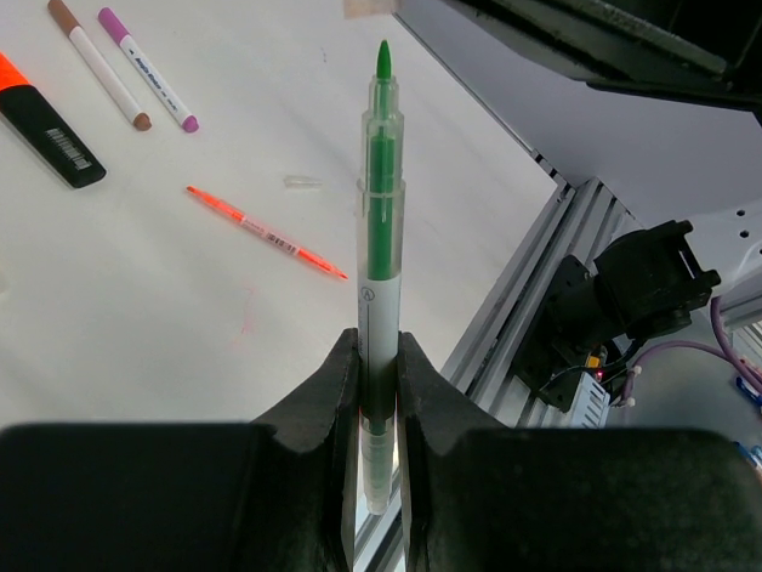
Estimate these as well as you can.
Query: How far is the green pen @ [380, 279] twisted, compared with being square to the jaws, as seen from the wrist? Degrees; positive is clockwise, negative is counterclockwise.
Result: 1
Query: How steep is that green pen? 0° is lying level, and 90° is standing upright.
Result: 48 degrees
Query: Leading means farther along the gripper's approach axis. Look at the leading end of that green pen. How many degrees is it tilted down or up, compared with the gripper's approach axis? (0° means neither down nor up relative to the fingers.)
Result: up by 67 degrees
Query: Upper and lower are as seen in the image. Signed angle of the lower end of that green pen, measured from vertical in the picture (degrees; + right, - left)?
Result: -1
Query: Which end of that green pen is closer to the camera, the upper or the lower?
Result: the upper end
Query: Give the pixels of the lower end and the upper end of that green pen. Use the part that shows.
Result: [376, 514] and [385, 41]
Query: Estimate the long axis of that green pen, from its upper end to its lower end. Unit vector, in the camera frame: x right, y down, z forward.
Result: [-0.02, 0.89, 0.45]
